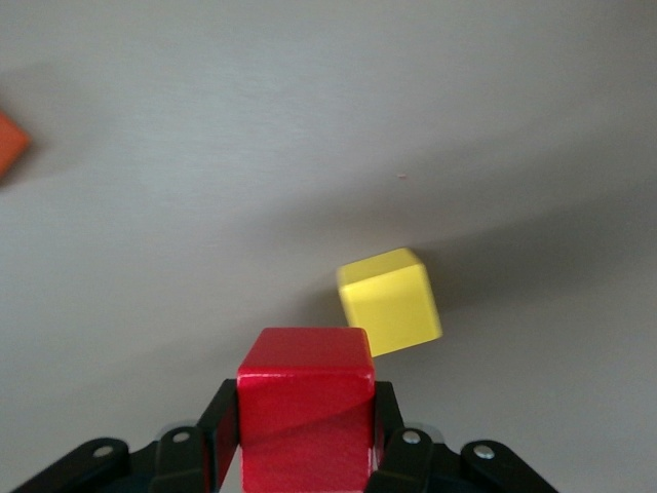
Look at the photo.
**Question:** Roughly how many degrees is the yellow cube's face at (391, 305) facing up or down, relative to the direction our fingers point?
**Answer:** 9° down

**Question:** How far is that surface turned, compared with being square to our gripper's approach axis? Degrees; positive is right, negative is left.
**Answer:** 0

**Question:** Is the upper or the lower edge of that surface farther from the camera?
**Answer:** lower

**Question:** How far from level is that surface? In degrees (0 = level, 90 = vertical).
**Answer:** 0°

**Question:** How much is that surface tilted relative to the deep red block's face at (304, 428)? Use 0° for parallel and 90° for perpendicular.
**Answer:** 6°

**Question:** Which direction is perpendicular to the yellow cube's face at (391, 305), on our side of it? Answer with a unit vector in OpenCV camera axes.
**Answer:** x=0.00, y=0.23, z=-0.97

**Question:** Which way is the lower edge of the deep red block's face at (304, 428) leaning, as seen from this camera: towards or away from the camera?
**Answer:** away

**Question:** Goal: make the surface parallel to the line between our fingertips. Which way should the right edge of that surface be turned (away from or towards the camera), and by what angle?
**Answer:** turn it 2° away from the camera

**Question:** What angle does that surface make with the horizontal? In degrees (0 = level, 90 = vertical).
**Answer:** 6°

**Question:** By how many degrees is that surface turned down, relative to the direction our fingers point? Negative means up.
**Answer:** 4

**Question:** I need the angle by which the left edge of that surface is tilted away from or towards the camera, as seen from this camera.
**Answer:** 6° away

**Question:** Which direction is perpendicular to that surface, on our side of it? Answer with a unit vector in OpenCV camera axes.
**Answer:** x=-0.04, y=0.14, z=-0.99

